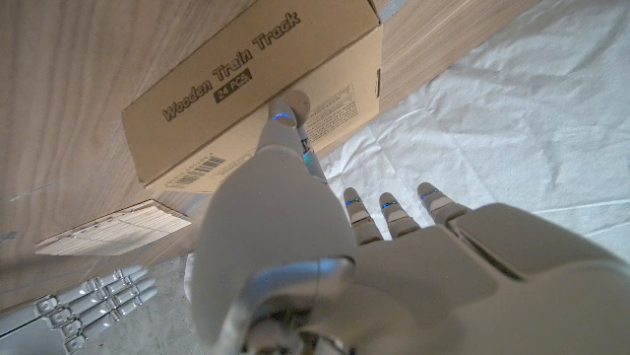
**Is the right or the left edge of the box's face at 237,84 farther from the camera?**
the left edge

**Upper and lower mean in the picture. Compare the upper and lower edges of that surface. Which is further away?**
the upper edge

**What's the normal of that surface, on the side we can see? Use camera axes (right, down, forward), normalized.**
(-0.22, -0.09, -0.97)

